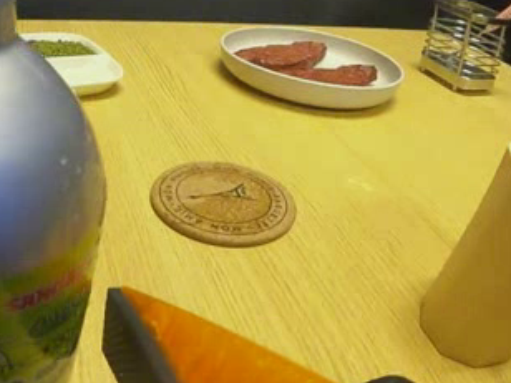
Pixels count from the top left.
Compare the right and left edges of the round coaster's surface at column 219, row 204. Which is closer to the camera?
left

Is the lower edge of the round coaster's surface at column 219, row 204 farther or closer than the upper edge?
closer

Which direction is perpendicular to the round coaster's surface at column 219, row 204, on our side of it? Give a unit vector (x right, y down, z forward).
x=0.21, y=-0.83, z=-0.52

